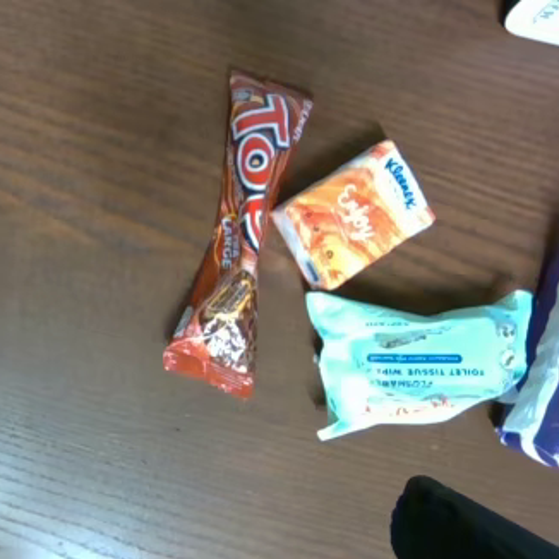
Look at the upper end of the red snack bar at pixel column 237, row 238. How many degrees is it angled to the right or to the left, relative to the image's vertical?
13 degrees to the right
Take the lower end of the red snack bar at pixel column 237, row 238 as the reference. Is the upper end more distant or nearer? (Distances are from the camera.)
more distant
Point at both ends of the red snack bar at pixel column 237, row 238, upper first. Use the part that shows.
column 274, row 77 and column 203, row 387
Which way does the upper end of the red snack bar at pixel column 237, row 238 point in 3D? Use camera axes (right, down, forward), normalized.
(0.21, -0.97, 0.11)
